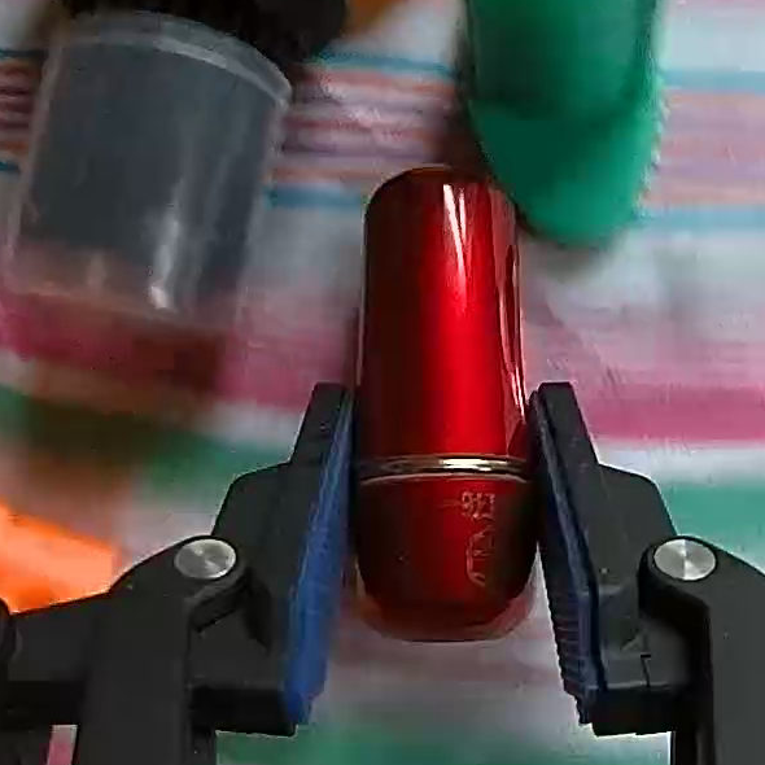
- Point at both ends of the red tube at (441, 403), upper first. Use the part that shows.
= (437, 167) and (445, 638)
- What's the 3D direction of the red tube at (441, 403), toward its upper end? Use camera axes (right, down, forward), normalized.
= (0.01, -0.97, 0.24)
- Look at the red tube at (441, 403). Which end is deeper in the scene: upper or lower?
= upper
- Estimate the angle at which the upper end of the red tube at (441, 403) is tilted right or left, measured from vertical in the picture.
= left by 1 degree
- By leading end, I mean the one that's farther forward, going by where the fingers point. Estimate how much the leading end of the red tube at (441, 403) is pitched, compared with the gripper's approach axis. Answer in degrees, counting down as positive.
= -48
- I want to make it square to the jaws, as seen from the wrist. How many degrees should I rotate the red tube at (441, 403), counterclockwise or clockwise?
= turn it clockwise by 1 degree
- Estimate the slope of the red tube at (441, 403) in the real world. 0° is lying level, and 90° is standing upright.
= 4 degrees
